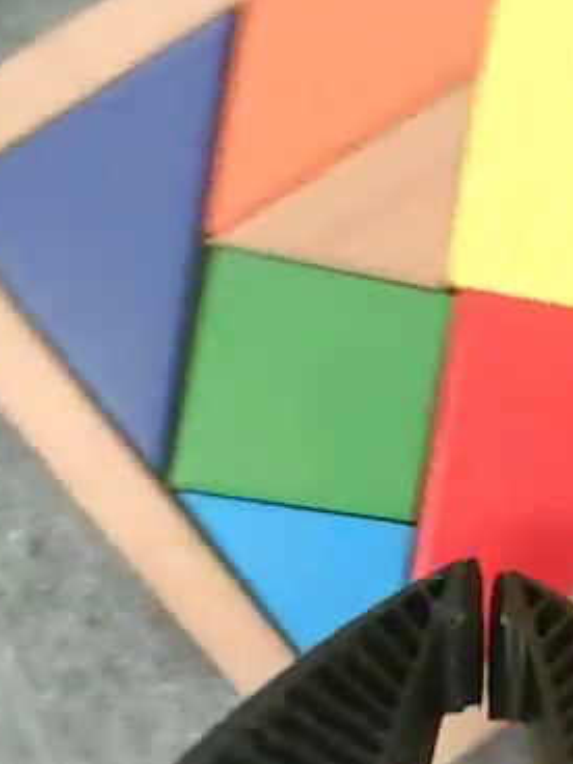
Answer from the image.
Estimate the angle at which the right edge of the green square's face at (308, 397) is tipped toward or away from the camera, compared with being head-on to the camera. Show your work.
Normal (right, down, forward): [-0.11, -0.05, -0.99]
Result: toward the camera by 5 degrees

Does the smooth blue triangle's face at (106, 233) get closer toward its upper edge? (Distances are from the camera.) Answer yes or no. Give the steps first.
Normal (right, down, forward): [-0.09, -0.08, -0.99]
Result: no

